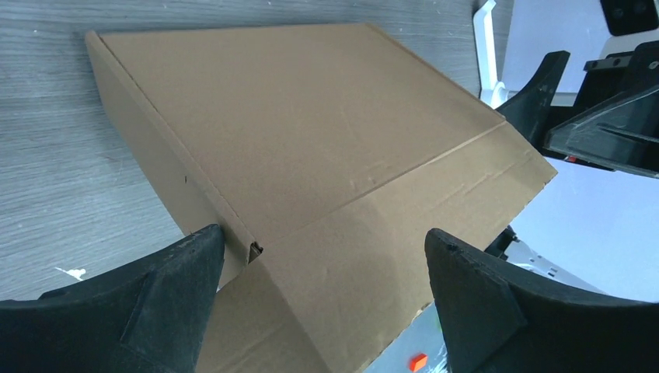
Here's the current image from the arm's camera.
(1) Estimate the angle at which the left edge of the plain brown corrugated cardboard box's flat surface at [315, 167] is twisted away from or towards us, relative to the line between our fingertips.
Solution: towards us by 16 deg
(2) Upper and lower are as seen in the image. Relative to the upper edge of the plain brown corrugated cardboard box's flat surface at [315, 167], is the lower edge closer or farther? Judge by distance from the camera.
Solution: closer
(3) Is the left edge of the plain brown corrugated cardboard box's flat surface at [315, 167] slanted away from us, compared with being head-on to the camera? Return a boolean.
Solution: false
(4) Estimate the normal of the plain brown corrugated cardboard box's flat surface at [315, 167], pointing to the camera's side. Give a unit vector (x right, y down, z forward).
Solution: x=0.28, y=-0.66, z=-0.70
